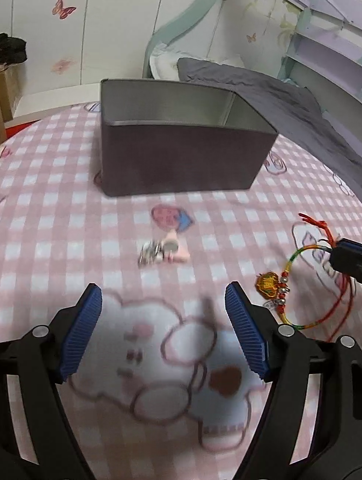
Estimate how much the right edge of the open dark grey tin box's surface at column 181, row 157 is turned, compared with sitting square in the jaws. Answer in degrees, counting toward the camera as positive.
-13
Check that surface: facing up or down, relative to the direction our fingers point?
Down.
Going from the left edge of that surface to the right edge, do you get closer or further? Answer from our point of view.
Further.
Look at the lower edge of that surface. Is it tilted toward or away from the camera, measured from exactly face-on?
Away.
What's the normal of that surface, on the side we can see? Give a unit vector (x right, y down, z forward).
(0.27, 0.84, -0.47)
